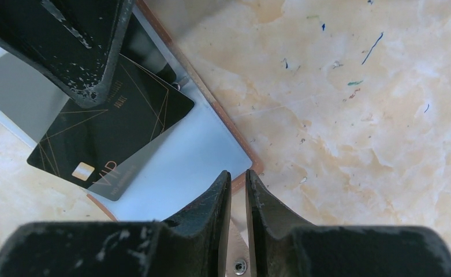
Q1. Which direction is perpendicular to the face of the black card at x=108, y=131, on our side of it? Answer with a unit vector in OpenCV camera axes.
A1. [0.13, 0.28, -0.95]

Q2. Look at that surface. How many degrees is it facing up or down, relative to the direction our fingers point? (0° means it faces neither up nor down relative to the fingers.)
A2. Up by 33 deg

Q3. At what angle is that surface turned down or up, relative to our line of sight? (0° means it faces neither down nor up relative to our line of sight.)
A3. Down by 15 deg

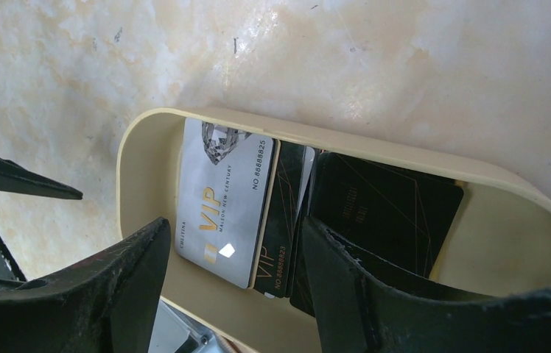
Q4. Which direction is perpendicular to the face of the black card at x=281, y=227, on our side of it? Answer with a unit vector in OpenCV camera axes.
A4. [-0.32, 0.23, -0.92]

